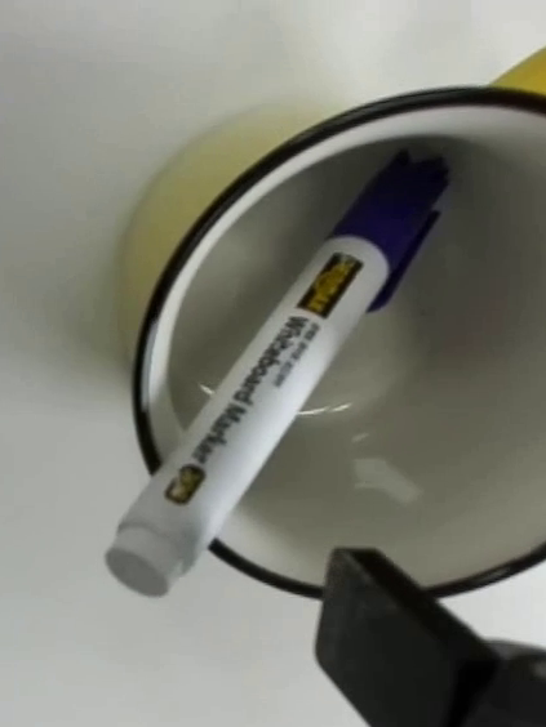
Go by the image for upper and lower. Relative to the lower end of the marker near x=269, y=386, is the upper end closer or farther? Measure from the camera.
Farther
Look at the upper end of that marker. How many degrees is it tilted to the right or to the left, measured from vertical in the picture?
36 degrees to the right
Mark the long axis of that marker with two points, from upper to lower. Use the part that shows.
x=434, y=155 and x=127, y=586
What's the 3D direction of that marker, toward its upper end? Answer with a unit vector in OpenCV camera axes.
(0.41, -0.62, 0.67)
